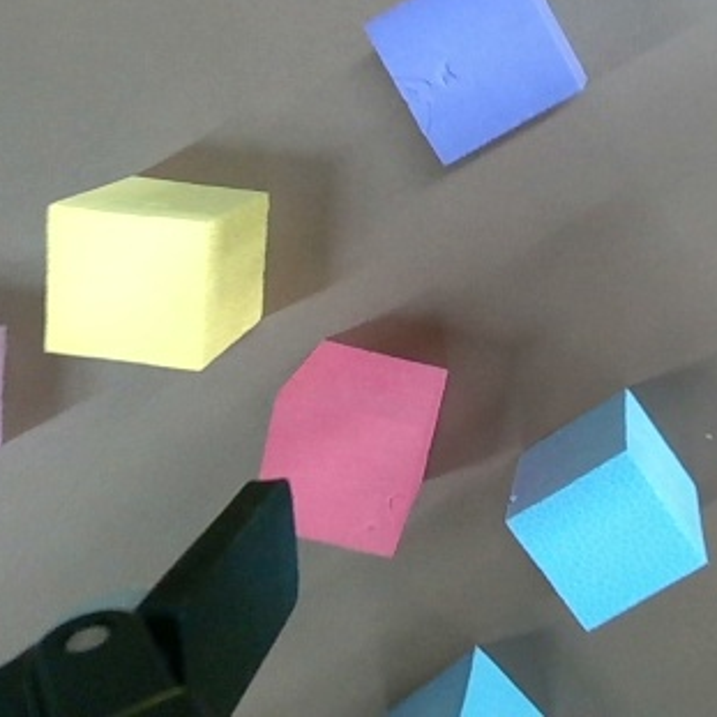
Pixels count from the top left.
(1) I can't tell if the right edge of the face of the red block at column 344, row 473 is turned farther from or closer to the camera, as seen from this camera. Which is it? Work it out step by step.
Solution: Normal (right, down, forward): [-0.26, 0.38, -0.89]
Result: Closer
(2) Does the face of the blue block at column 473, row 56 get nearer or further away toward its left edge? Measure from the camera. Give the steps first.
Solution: Normal (right, down, forward): [-0.27, 0.35, -0.89]
Result: Further away
